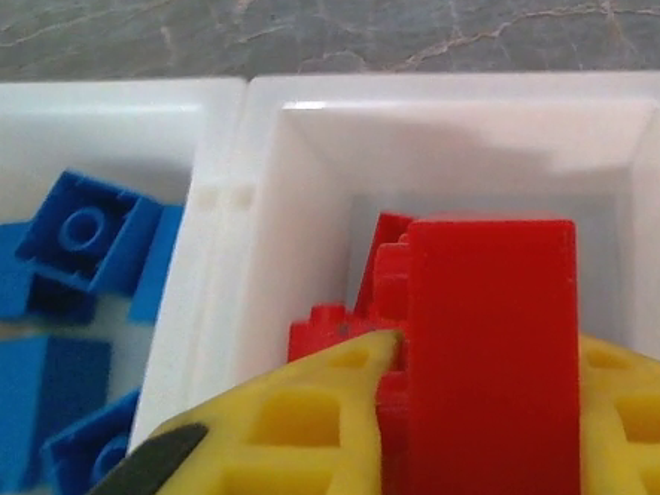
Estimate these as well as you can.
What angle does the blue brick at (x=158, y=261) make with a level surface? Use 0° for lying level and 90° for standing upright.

1 degree

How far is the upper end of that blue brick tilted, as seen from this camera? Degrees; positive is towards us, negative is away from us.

-9

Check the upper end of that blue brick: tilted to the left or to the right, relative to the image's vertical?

to the right

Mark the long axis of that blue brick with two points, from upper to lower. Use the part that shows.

(x=174, y=205) and (x=140, y=321)

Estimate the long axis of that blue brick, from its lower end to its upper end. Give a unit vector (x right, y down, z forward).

[0.15, -0.96, 0.22]

